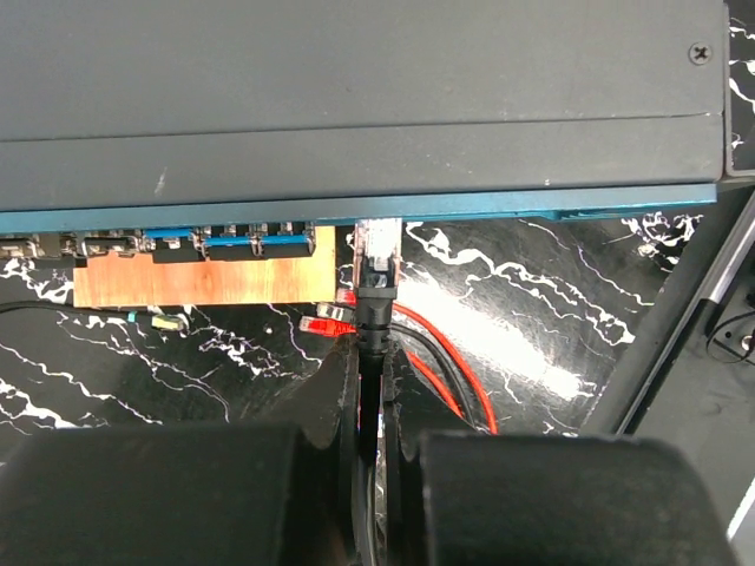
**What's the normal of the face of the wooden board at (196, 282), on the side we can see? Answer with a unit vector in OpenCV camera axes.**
x=0.04, y=-0.01, z=-1.00

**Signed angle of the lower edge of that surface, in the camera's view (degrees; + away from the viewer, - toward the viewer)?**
-1

